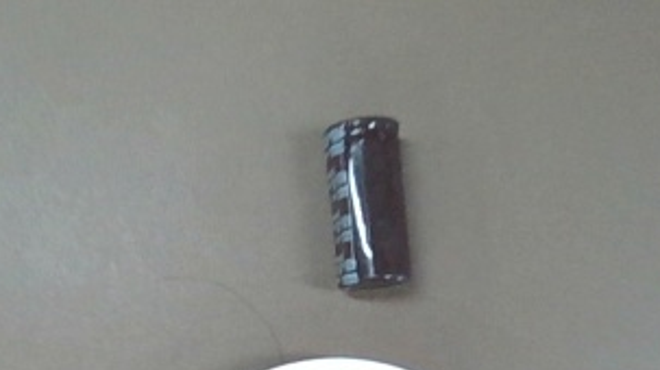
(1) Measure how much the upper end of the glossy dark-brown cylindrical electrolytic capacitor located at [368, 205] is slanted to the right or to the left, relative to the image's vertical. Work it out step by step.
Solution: Ends: upper [359, 117]; lower [377, 288]
Result: Left by 6°.
